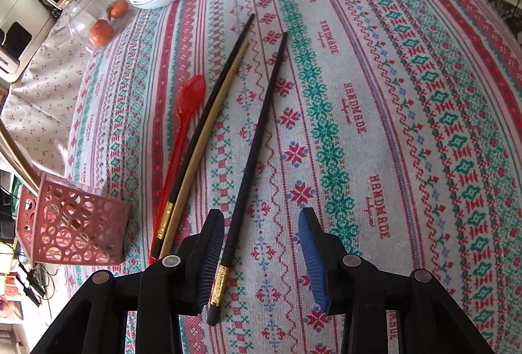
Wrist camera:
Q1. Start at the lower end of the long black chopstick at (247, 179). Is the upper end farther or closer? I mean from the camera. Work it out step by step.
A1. Ends: upper (285, 32); lower (210, 325)
Axis, lower to upper (right, down, forward): [0.24, -0.96, 0.13]
Result: Farther.

